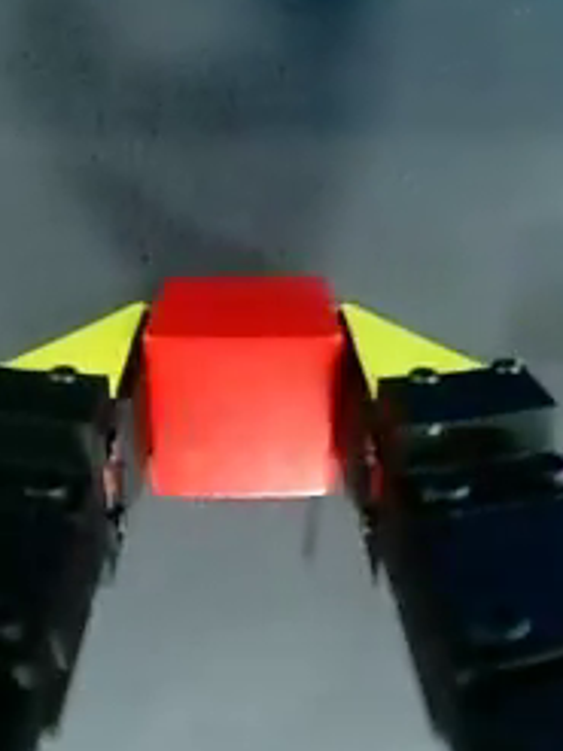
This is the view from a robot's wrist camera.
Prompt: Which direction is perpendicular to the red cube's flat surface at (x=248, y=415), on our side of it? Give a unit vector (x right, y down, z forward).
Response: x=-0.06, y=0.32, z=-0.94

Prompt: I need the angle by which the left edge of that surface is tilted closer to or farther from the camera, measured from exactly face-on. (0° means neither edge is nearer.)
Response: 7 degrees farther

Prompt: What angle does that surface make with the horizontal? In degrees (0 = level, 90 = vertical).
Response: 10 degrees

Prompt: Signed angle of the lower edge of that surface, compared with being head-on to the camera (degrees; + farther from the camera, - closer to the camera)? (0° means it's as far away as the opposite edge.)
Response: 23

